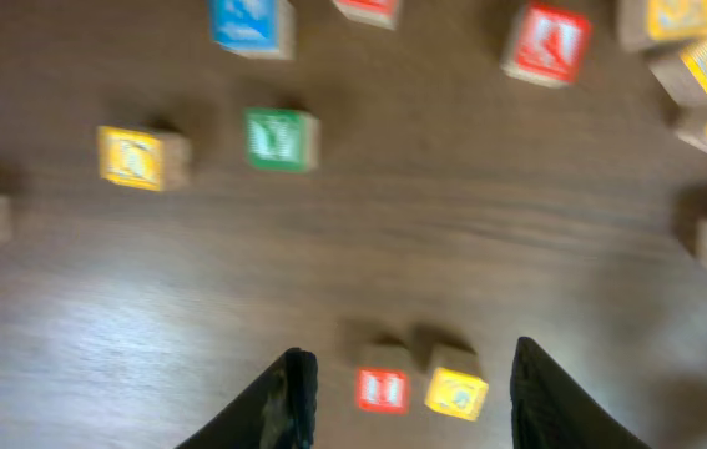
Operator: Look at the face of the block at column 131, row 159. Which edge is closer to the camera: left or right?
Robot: right
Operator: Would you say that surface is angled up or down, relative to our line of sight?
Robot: down
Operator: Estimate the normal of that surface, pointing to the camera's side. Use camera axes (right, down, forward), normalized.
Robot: [-0.18, 0.27, -0.94]
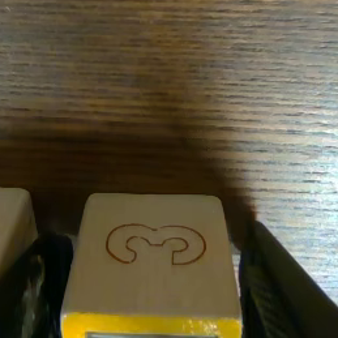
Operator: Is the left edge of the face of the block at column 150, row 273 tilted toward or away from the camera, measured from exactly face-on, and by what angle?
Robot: 0°
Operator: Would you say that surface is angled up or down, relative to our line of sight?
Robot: up
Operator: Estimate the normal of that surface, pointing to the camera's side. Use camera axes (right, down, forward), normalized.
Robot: [0.03, -0.73, -0.68]
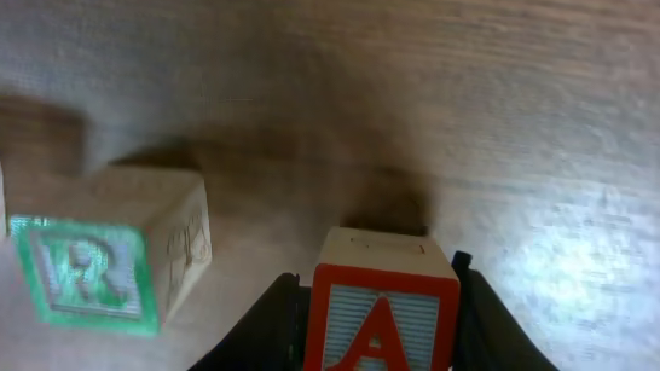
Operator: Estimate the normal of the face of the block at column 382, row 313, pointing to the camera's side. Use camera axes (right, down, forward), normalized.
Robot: [-0.07, 0.08, -0.99]
